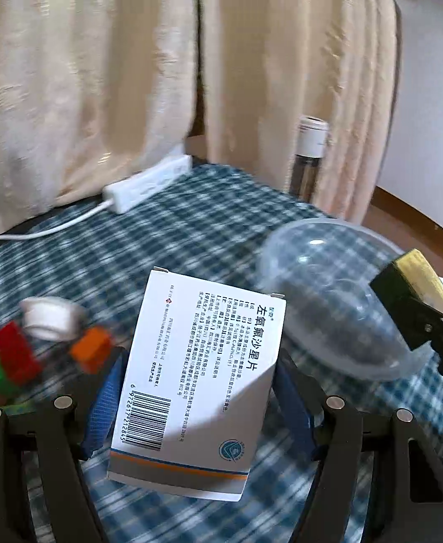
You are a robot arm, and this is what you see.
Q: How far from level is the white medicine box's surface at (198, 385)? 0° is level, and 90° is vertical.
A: 24°
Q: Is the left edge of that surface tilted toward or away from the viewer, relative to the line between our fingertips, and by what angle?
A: toward the viewer by 2°
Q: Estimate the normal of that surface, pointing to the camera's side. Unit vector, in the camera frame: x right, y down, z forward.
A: (0.14, -0.39, -0.91)
